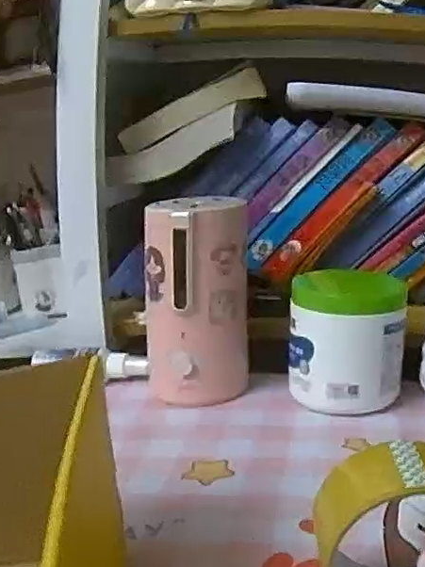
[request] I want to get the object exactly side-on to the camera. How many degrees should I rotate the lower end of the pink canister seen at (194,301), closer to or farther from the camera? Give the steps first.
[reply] Ends: lower (198,405); upper (194,197)
Axis, upper to lower (right, down, forward): x=0.03, y=0.97, z=0.24
Result: Turn it 15° closer to the camera.
